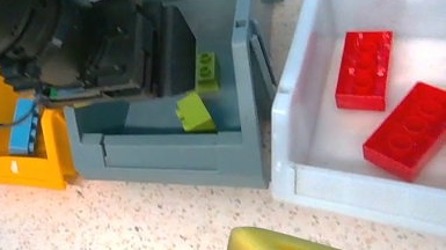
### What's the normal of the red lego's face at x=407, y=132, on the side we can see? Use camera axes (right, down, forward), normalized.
x=-0.28, y=-0.51, z=-0.81

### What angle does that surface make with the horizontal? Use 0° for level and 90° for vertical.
3°.

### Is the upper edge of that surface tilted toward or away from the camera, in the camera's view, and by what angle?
Away by 30°.

